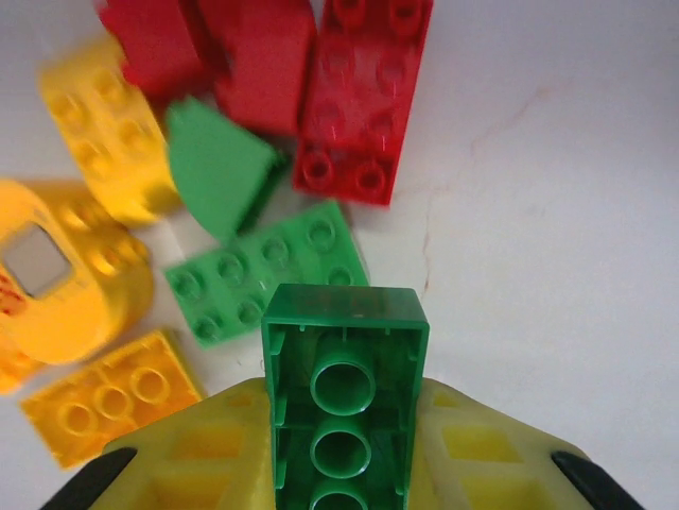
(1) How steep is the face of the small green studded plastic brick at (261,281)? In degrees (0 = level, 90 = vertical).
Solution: 0 deg
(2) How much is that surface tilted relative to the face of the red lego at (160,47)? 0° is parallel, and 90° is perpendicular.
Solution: 2 deg
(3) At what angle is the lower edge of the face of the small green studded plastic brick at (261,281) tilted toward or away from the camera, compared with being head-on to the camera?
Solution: away from the camera by 15 deg
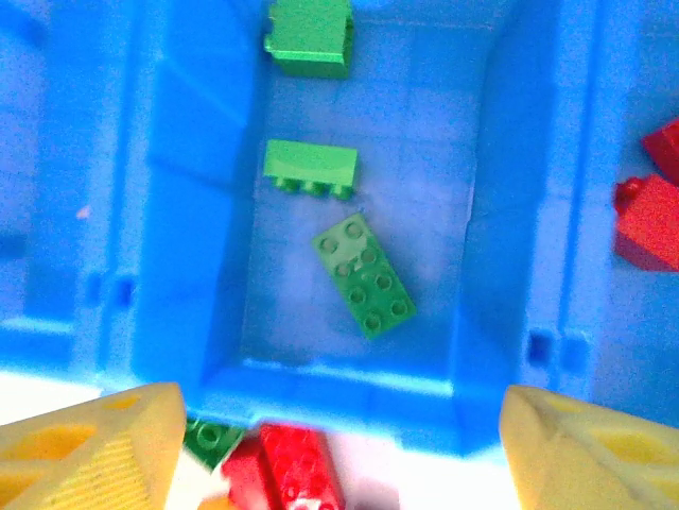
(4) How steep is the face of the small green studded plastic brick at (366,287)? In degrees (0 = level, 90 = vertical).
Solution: 3 deg
